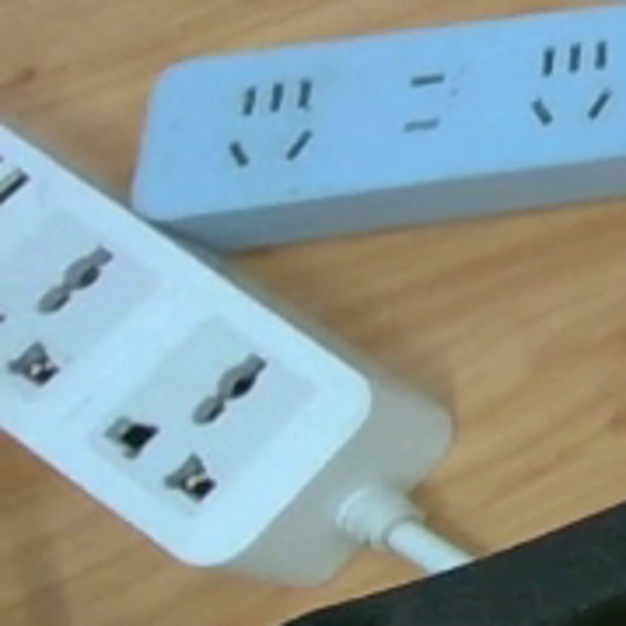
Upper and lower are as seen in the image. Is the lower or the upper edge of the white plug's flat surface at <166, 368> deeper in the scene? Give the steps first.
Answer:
Normal (right, down, forward): x=-0.53, y=-0.34, z=-0.78
Result: Upper
